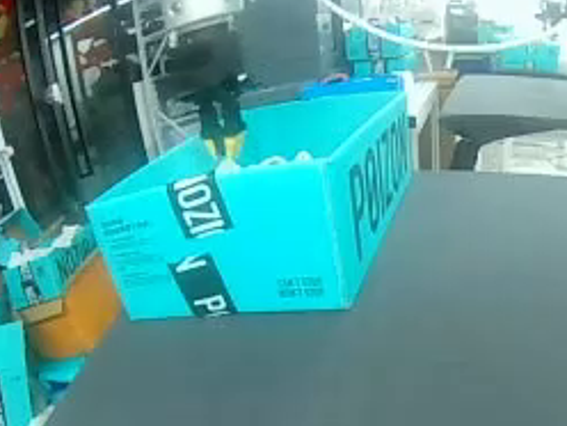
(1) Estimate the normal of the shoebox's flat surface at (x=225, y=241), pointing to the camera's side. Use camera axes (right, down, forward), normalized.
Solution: x=-0.33, y=0.40, z=-0.85
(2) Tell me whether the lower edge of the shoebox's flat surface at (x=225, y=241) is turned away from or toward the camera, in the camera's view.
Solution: away
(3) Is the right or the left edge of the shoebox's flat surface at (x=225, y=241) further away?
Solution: left
